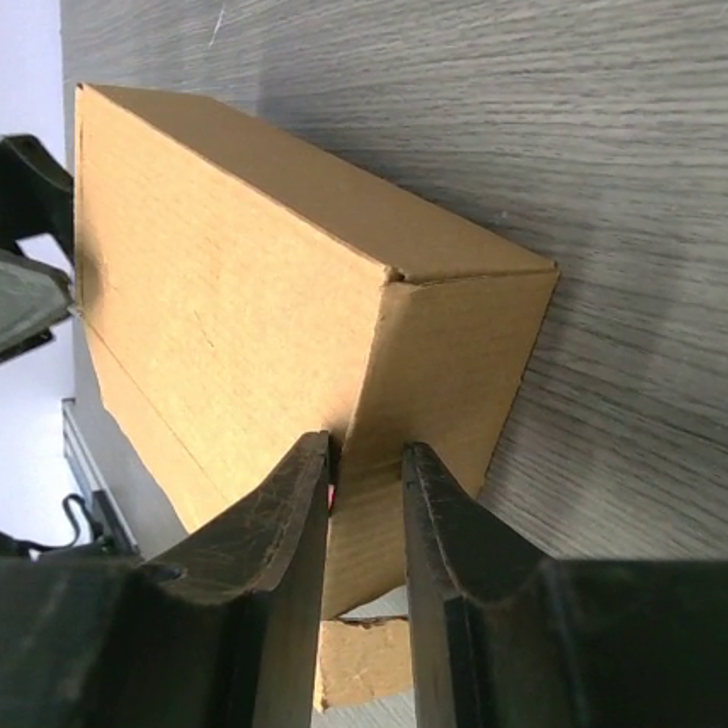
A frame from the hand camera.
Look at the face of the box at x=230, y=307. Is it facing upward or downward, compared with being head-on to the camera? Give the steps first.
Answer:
Normal (right, down, forward): [-0.79, 0.18, -0.59]
Result: down
